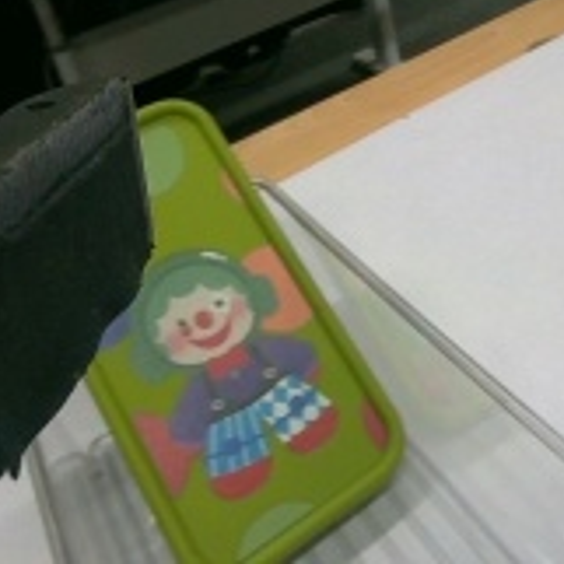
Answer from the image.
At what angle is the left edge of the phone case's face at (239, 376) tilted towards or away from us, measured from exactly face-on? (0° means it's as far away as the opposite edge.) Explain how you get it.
Normal (right, down, forward): (0.05, -0.31, -0.95)
Result: 0°

